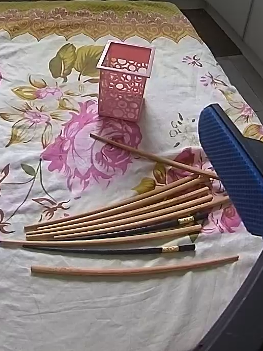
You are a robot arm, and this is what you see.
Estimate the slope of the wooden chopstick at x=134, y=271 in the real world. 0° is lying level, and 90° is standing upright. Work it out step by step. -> Ends: right x=238, y=257; left x=30, y=268
Axis, left to right (right, down, forward): [0.99, 0.01, 0.15]
Up: [0.13, -0.54, -0.83]
Result: 0°
